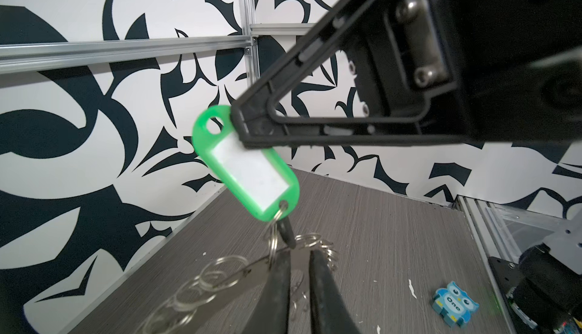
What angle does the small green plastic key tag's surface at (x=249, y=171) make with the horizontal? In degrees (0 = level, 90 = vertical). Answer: 66°
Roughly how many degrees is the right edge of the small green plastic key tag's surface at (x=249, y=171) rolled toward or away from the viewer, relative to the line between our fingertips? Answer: away by 9°
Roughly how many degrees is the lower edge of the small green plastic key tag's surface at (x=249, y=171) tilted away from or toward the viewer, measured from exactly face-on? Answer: away by 10°
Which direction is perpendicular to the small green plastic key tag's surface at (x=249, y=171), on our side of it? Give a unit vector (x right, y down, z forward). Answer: [0.14, 0.16, -0.98]
